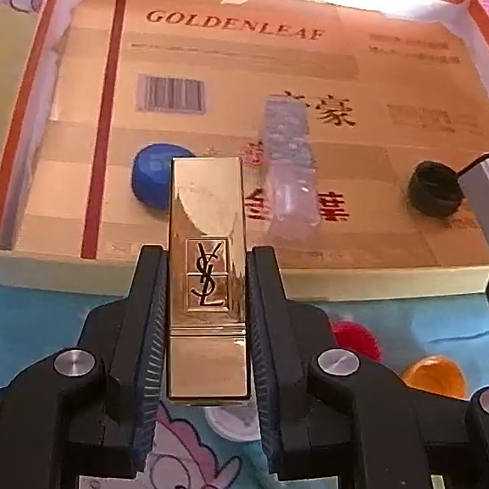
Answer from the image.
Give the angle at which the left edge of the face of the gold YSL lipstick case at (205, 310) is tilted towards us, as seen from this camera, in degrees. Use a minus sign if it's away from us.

0

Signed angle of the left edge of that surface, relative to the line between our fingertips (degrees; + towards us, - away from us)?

0

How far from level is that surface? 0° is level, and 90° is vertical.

16 degrees

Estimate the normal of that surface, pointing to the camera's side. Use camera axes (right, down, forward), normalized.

(0.07, -0.25, -0.97)

